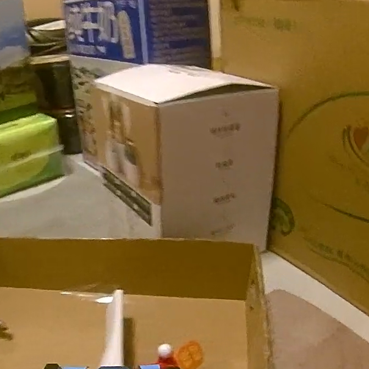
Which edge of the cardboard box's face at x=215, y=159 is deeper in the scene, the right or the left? right
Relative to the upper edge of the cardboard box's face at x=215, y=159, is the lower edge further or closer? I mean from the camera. further
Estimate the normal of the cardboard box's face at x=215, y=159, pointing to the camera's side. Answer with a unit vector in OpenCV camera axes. [0.55, 0.34, -0.77]
